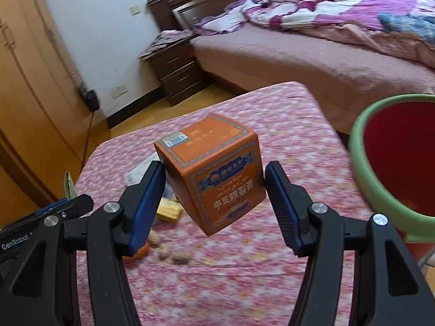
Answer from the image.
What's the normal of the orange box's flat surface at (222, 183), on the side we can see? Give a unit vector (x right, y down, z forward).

[0.45, 0.37, -0.81]

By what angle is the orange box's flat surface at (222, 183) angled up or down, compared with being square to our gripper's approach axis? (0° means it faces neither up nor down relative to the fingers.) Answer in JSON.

{"direction": "up", "degrees": 4}

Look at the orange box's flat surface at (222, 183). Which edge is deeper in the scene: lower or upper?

the lower edge

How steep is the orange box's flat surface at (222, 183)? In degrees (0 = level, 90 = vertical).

83 deg

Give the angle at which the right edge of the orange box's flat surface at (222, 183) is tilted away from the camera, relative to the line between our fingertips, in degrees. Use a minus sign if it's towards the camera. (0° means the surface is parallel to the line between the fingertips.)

26

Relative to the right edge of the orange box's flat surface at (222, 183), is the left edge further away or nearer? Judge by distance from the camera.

nearer

